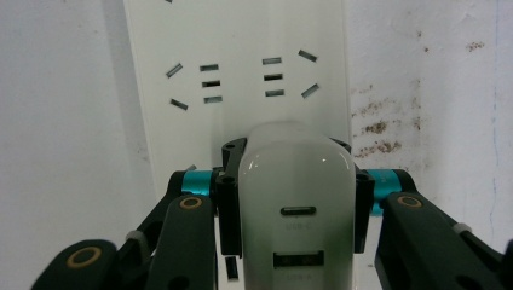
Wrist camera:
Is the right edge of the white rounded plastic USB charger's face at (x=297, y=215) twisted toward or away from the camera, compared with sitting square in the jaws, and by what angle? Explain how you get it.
Normal (right, down, forward): (-0.06, 0.17, -0.98)
Line between the fingertips: (1.00, 0.01, 0.01)
Result: Toward by 4 deg

